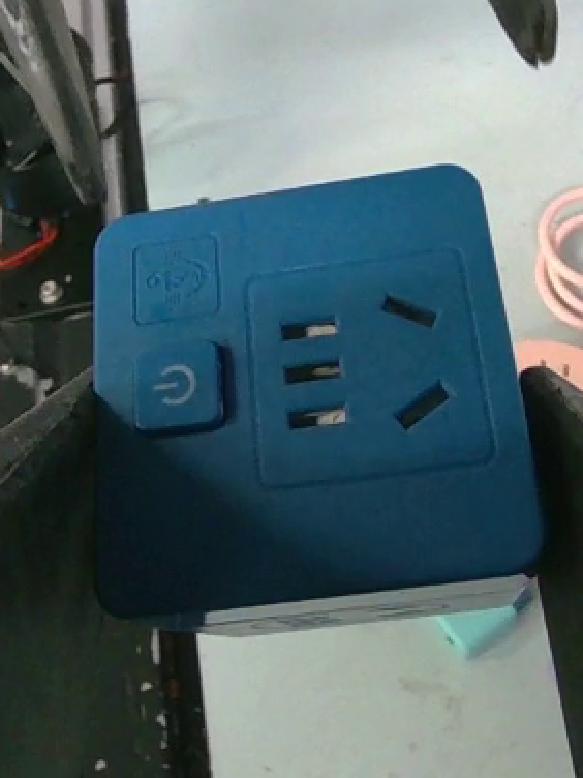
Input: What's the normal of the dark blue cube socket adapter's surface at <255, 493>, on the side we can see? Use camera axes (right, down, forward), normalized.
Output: (-0.17, -0.26, -0.95)
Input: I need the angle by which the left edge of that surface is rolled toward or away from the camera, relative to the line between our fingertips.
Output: Away from the camera by 7°
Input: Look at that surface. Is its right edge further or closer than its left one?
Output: Closer
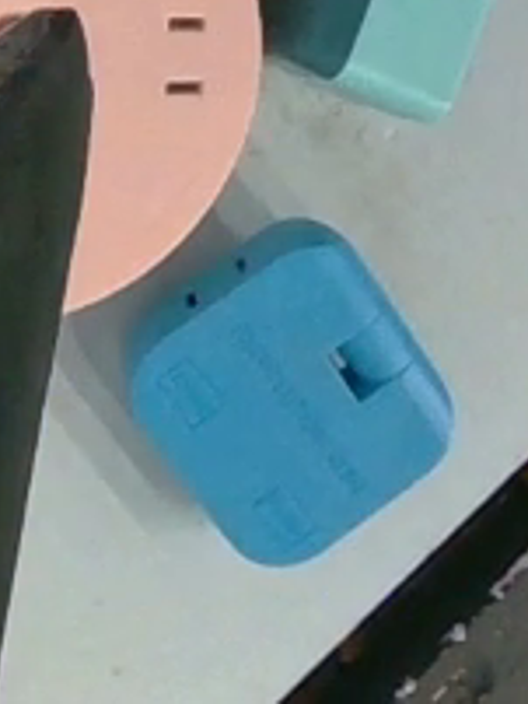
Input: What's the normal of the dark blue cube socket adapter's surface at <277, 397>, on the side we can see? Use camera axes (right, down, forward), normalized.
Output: (0.22, 0.39, -0.89)
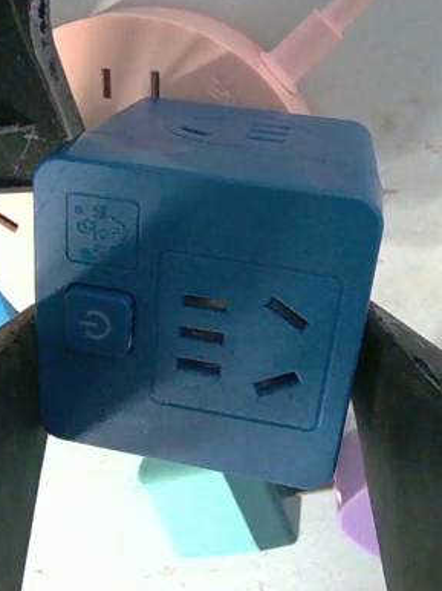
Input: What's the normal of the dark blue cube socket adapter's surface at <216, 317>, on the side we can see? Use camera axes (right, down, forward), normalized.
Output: (-0.17, 0.40, -0.90)
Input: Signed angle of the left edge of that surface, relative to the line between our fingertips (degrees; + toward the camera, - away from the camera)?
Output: -11
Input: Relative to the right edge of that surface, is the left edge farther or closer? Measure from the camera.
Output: Farther
